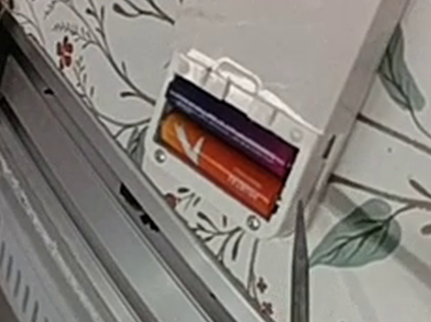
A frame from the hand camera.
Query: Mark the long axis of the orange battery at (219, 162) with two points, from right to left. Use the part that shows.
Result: (278, 203) and (161, 121)
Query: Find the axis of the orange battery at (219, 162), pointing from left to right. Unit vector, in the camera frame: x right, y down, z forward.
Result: (0.68, 0.48, -0.56)
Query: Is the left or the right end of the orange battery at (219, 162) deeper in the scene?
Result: Left.
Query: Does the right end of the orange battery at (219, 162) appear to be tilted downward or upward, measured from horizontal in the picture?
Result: Down.
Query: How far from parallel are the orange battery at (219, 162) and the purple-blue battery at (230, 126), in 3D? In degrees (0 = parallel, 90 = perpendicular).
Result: 1 degree.
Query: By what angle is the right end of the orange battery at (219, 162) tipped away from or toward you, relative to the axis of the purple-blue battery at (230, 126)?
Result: Away by 1 degree.
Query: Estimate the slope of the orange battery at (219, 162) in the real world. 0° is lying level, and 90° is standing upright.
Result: 7 degrees.
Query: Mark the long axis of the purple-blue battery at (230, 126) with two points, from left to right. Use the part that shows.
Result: (167, 87) and (294, 164)
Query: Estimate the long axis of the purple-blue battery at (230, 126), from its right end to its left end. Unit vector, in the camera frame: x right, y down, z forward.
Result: (-0.68, -0.46, 0.57)
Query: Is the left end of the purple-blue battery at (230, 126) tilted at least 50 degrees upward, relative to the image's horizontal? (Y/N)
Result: N
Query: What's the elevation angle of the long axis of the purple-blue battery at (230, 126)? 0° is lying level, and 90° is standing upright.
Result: 6 degrees.
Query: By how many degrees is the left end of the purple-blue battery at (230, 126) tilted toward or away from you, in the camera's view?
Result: Away by 36 degrees.
